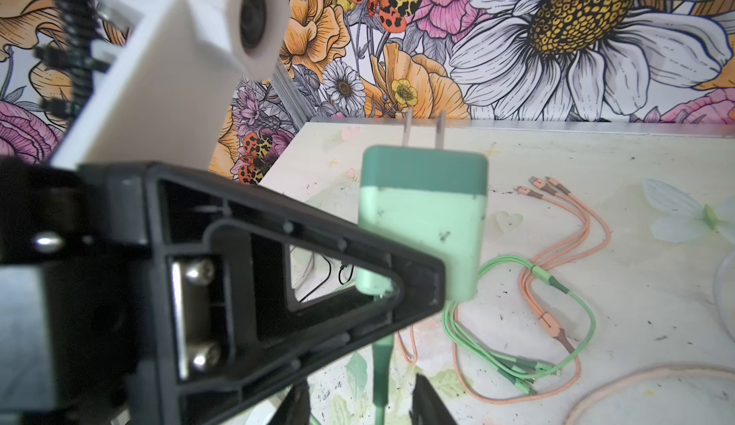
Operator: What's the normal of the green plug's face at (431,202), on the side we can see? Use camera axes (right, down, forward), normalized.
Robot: (0.02, -0.07, -1.00)
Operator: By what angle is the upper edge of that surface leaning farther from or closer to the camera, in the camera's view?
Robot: farther by 6°
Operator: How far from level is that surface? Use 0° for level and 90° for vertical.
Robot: 42°
